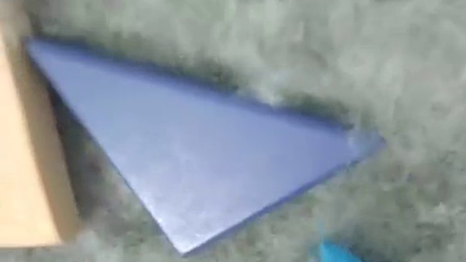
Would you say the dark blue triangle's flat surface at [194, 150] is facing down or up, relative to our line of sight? down
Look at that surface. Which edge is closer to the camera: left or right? right
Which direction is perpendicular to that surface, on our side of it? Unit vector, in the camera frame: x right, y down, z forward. x=-0.23, y=0.14, z=-0.96
